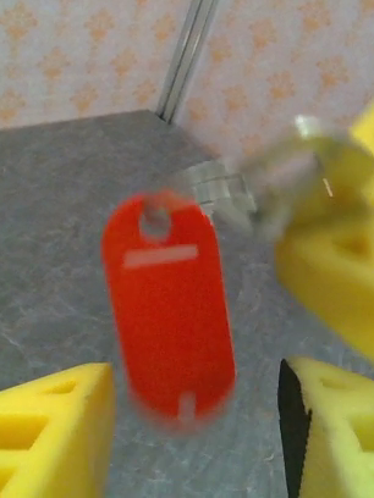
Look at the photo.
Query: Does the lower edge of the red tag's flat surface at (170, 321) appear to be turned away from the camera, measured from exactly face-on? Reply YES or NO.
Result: YES
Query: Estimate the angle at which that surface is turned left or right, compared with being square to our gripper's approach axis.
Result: Right by 7 deg.
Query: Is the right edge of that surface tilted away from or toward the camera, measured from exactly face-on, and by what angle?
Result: Away from the camera by 4 deg.
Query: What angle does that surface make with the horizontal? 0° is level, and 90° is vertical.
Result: 65 deg.
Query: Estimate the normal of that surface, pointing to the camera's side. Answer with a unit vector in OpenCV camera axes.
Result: (0.10, 0.27, -0.96)
